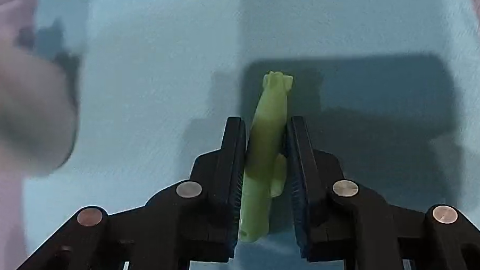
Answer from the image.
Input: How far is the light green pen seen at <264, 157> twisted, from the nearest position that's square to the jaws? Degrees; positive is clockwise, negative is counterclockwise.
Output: 9
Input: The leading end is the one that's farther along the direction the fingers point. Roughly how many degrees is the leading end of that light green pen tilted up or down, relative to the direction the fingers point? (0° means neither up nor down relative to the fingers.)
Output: up by 56 degrees
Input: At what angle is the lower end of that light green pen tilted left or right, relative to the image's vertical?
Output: left by 8 degrees
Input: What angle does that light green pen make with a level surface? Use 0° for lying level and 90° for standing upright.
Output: 1 degree
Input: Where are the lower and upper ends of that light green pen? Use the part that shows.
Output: <252, 243> and <275, 71>
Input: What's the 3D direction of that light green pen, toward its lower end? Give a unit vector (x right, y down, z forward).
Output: x=-0.14, y=0.99, z=-0.04
